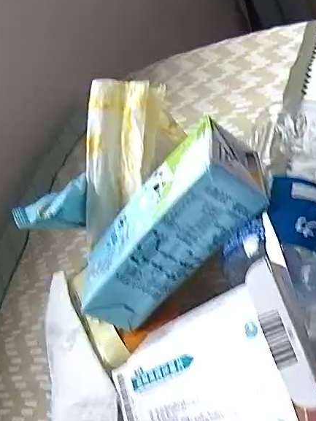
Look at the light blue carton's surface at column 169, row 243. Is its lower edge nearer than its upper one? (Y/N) N
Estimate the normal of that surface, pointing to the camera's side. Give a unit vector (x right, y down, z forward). (-0.08, 0.58, -0.81)
